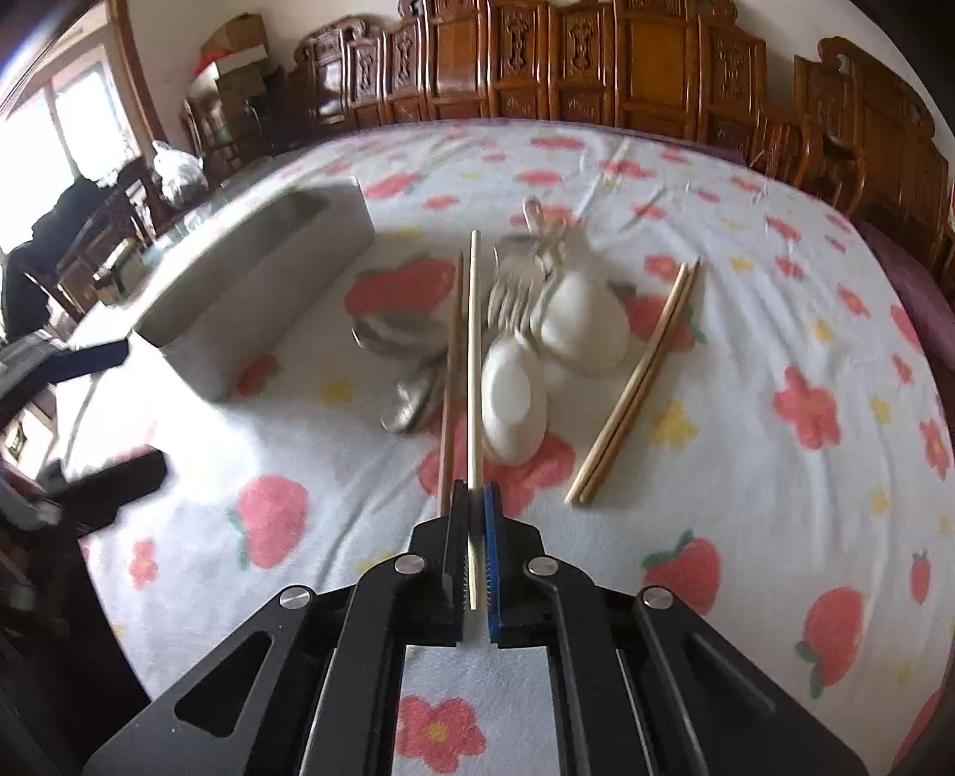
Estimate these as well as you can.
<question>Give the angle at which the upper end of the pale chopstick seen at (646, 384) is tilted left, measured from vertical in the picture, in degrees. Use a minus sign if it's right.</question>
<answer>-25</answer>
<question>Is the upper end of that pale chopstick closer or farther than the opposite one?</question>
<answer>Farther.</answer>
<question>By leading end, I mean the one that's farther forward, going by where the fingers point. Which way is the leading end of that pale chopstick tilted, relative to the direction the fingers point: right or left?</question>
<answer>Right.</answer>
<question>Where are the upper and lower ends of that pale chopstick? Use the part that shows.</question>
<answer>(697, 260) and (582, 503)</answer>
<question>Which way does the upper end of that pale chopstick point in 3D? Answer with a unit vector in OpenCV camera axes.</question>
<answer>[0.59, -0.69, 0.43]</answer>
